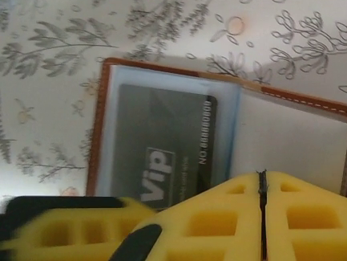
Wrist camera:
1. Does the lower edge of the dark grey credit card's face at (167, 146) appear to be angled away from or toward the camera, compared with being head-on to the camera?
Away
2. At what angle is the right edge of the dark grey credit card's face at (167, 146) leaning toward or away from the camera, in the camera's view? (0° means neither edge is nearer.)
37 deg toward
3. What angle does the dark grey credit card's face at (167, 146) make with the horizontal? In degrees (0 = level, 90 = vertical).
2 deg
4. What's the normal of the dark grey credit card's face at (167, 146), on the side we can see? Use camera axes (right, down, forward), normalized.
[-0.57, 0.17, -0.80]
